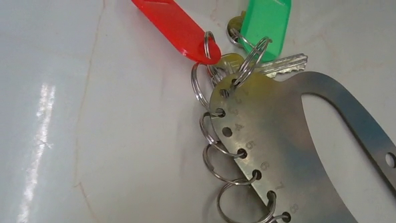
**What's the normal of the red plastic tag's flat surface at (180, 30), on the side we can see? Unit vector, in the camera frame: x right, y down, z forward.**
x=0.36, y=-0.55, z=-0.75

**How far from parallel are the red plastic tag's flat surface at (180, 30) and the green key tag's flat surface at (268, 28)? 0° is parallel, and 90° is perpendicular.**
14°

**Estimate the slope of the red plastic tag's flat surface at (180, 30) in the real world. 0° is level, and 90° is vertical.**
17°

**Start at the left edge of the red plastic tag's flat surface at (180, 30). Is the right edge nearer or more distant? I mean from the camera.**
more distant

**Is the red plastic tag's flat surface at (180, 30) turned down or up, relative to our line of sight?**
up

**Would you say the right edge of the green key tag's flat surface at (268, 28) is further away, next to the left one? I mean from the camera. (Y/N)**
Y

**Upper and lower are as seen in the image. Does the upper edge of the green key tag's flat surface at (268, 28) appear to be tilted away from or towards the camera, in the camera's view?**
away

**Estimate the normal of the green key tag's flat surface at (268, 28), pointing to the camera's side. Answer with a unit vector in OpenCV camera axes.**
x=0.28, y=-0.37, z=-0.89

